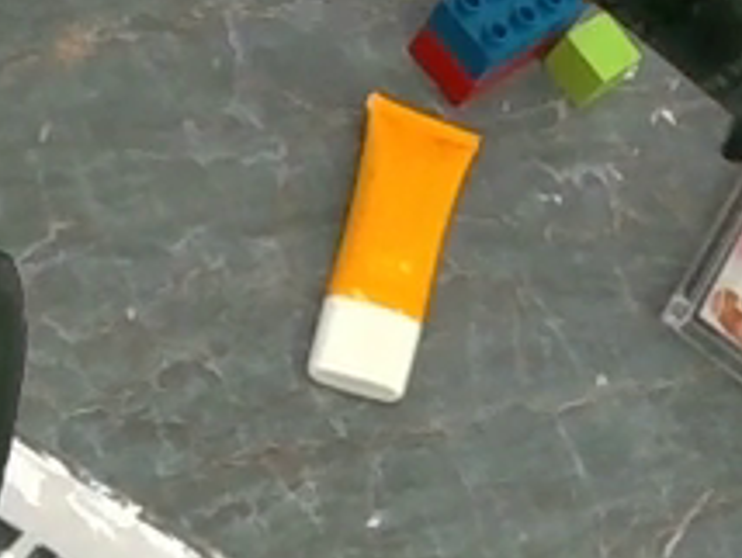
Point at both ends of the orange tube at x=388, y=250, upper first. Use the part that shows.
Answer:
x=424, y=108 and x=352, y=394
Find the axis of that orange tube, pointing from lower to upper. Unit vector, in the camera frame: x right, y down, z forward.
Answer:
(0.21, -0.84, 0.50)
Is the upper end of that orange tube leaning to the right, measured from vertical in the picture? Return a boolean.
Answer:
True
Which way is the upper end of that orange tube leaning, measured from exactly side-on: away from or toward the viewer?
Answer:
Away.
